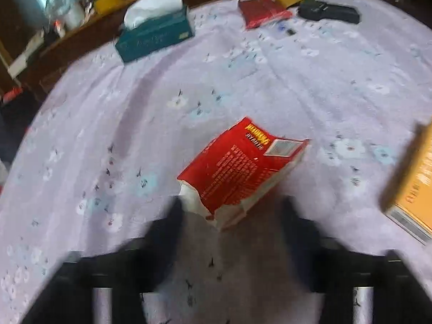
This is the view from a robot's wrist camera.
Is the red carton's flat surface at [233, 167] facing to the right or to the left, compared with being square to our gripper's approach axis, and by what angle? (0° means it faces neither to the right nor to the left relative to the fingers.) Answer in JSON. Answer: {"direction": "right", "degrees": 6}
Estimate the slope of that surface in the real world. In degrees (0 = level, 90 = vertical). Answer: 23 degrees
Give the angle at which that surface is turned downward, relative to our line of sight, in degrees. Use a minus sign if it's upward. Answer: -17
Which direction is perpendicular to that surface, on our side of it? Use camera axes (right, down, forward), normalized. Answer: x=0.03, y=-0.31, z=-0.95
